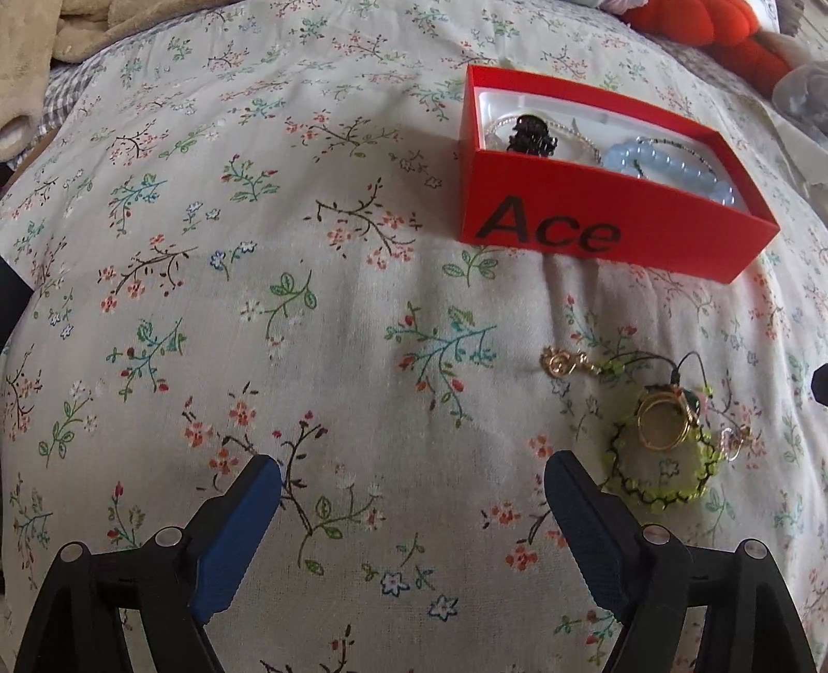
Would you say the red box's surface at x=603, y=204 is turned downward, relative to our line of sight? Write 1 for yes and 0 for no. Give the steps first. Normal (right, down, forward): x=-0.08, y=0.89, z=-0.45
Result: 1
